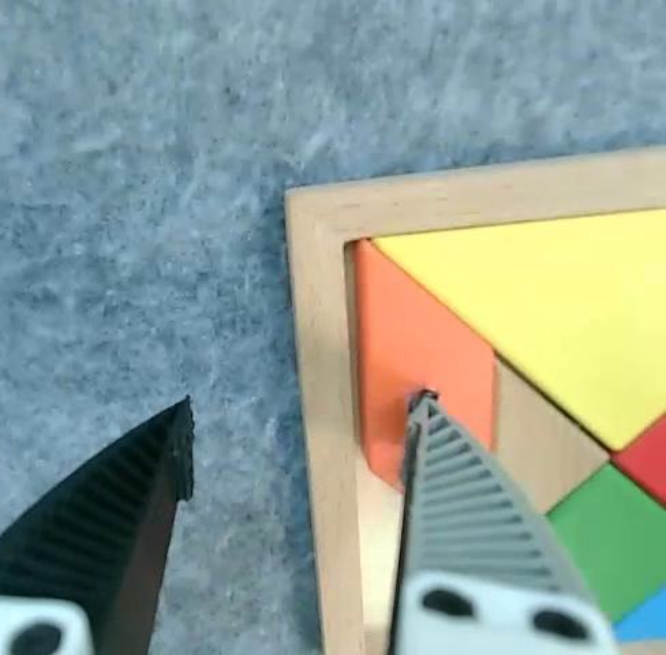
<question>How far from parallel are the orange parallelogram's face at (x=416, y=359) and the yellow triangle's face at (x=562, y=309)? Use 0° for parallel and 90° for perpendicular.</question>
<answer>1 degree</answer>
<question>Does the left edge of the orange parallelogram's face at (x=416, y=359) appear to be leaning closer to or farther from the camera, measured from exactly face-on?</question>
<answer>closer</answer>
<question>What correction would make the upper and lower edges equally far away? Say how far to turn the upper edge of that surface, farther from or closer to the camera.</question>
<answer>turn it 23 degrees farther from the camera</answer>
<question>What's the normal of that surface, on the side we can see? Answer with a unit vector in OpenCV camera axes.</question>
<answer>x=0.13, y=0.33, z=-0.94</answer>
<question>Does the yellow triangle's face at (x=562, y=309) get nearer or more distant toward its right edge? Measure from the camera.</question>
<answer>more distant</answer>
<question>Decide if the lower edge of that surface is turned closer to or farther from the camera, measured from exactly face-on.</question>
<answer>farther</answer>
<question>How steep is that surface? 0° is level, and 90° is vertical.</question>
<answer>2 degrees</answer>
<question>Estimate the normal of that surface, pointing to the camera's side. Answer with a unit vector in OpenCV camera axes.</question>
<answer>x=0.14, y=0.31, z=-0.94</answer>
